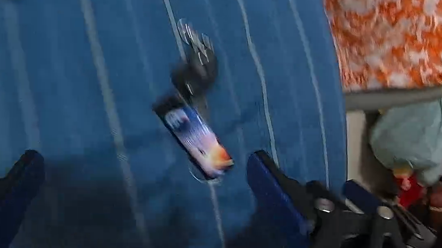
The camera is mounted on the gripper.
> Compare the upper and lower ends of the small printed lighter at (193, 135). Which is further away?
The lower end
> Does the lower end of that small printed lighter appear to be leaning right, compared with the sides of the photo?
Yes
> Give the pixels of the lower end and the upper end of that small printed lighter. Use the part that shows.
(224, 173) and (163, 97)
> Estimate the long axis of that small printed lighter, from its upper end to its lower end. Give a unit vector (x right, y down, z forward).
x=0.58, y=0.75, z=0.31
